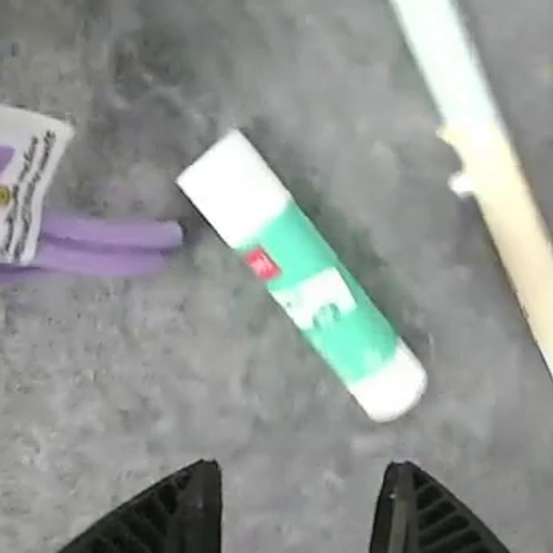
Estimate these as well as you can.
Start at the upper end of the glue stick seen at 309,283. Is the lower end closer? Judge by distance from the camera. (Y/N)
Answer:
N
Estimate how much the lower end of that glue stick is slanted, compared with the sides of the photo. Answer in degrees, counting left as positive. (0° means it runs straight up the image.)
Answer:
-40
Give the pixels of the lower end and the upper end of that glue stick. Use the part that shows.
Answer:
413,407 and 202,155
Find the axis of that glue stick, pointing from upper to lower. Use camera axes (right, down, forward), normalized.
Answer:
(0.64, 0.75, 0.16)
